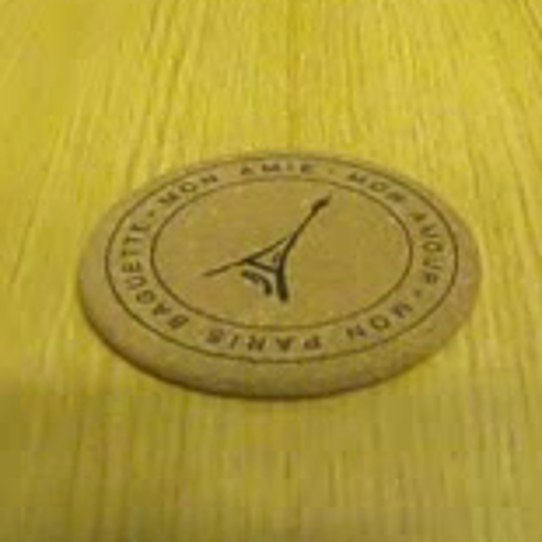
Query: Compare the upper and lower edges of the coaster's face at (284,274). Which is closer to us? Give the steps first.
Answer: Normal (right, down, forward): x=0.00, y=-0.76, z=-0.65
Result: lower
